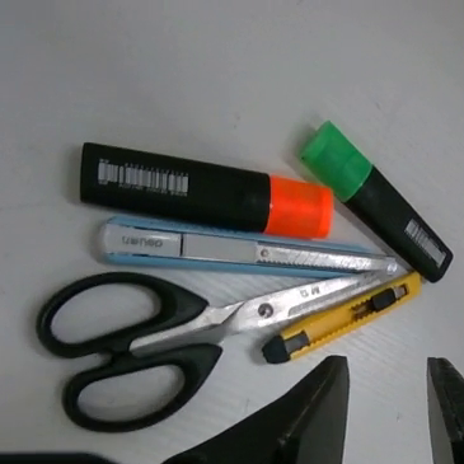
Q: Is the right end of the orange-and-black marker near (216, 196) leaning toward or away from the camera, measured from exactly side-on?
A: Away.
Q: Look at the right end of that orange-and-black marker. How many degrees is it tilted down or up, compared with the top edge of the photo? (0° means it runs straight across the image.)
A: Down by 10°.
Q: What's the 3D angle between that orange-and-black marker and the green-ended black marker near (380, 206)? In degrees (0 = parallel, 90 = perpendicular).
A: 32°.
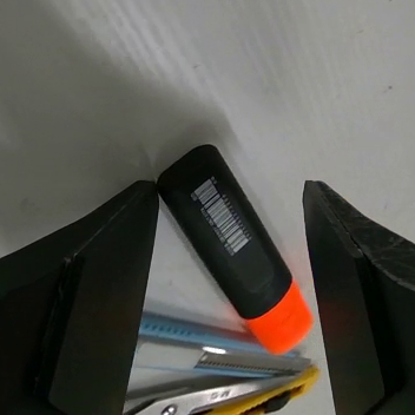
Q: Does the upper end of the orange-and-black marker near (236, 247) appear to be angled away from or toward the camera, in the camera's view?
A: Toward.
